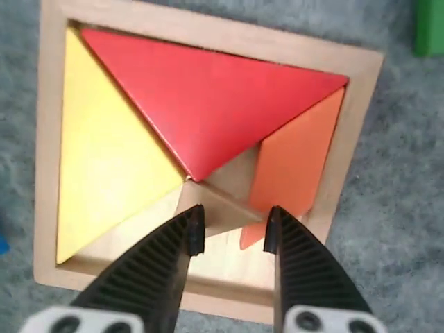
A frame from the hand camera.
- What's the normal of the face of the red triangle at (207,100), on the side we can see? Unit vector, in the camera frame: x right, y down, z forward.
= (-0.05, 0.26, -0.97)
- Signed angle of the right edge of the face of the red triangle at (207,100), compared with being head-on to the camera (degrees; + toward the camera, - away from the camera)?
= 6
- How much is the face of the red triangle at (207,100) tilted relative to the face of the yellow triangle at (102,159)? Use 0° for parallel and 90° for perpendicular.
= 2 degrees
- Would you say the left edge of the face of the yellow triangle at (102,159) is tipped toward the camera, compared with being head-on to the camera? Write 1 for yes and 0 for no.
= 0
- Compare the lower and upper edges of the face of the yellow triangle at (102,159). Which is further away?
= lower
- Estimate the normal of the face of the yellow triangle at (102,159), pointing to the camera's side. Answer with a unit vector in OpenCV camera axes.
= (-0.08, 0.26, -0.96)
